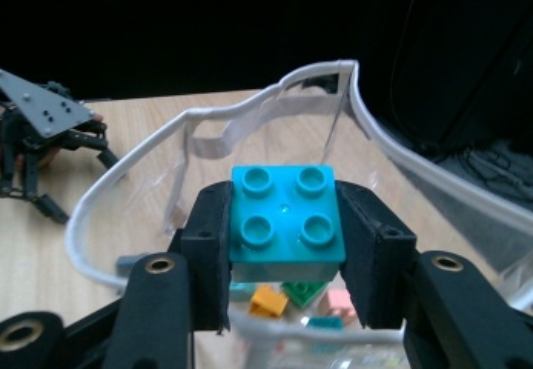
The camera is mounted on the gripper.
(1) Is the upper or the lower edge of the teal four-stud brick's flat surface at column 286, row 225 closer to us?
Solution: lower
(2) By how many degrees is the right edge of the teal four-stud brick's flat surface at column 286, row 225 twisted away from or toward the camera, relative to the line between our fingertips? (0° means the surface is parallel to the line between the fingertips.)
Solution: toward by 2°
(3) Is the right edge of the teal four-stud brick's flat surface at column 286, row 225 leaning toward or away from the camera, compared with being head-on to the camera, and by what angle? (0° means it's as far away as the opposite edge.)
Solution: away by 3°
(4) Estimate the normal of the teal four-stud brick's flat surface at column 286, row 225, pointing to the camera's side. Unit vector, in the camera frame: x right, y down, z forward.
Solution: [0.00, -0.52, -0.85]
